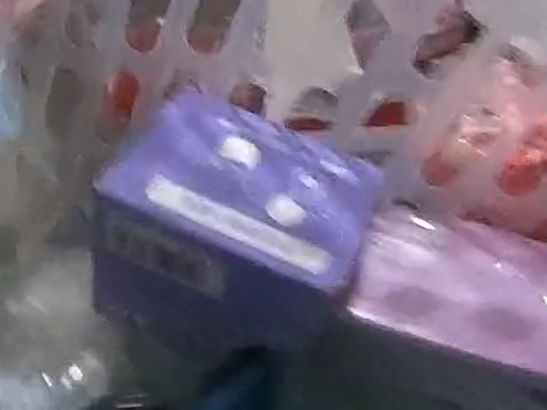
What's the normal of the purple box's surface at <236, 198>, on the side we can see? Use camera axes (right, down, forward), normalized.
x=0.10, y=-0.63, z=-0.77
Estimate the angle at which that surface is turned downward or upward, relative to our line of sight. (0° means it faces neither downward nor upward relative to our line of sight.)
Up by 39 deg
